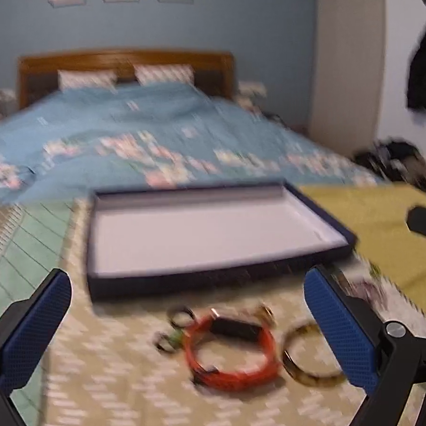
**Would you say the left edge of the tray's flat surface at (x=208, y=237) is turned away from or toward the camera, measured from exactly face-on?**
toward

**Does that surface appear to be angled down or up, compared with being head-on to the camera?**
up

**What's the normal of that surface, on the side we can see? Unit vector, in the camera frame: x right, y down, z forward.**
(0.08, -0.88, -0.47)

